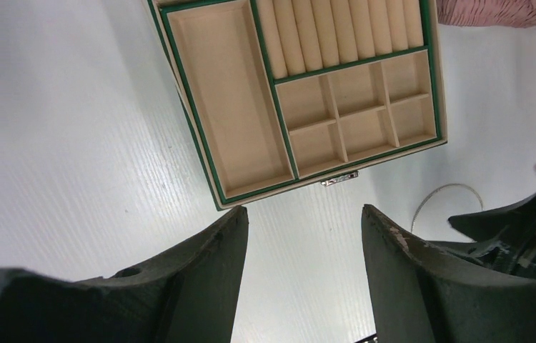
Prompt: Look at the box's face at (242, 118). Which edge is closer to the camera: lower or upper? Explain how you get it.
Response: Normal (right, down, forward): (0.07, 0.32, -0.95)
Result: The upper edge

